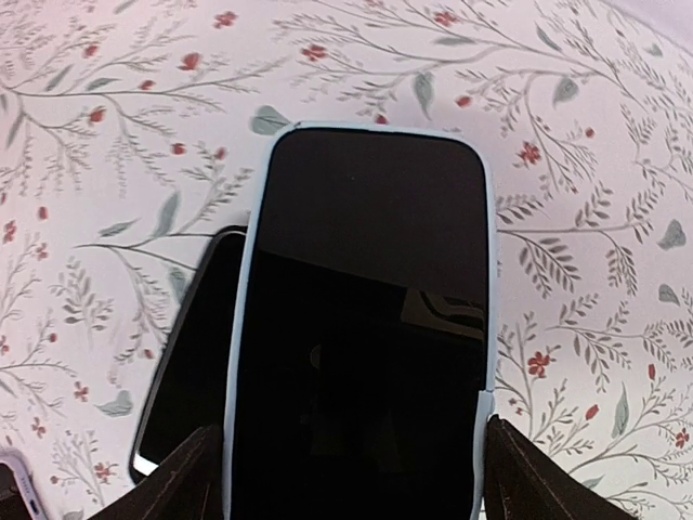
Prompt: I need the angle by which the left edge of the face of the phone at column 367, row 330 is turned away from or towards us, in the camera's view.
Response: 4 degrees towards us

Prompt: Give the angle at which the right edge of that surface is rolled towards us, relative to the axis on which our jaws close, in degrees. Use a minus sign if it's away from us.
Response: -1

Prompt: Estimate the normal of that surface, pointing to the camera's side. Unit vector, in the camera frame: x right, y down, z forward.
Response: x=0.01, y=-0.26, z=-0.97

